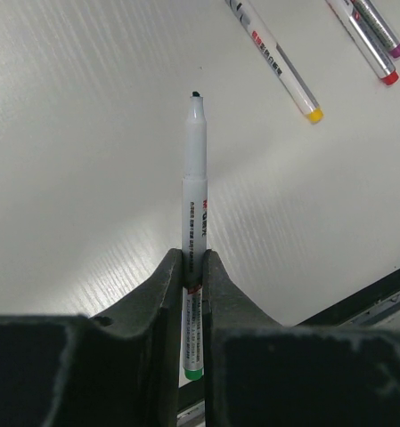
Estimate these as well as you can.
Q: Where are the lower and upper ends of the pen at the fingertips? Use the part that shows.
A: (189, 380) and (199, 92)
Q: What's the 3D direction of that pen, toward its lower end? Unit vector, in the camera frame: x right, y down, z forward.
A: x=-0.04, y=0.98, z=0.21
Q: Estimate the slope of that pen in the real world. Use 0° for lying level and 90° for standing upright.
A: 0 degrees
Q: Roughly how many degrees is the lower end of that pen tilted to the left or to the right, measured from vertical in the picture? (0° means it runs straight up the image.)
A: 2 degrees left
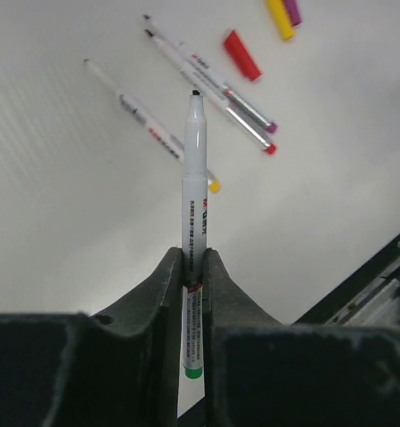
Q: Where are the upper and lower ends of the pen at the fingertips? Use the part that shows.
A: (196, 90) and (191, 378)
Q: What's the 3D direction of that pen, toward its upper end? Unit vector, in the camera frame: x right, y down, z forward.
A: x=0.02, y=-0.94, z=-0.33
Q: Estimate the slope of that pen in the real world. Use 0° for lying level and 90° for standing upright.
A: 18 degrees
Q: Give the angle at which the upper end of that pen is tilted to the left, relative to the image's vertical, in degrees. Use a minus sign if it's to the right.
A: -1
